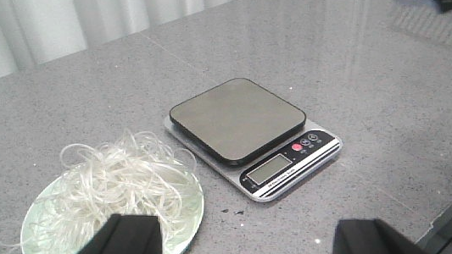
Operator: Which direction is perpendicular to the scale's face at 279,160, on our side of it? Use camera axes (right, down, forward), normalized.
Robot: [0.02, -0.74, -0.68]
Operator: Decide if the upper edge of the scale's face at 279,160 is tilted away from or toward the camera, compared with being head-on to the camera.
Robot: away
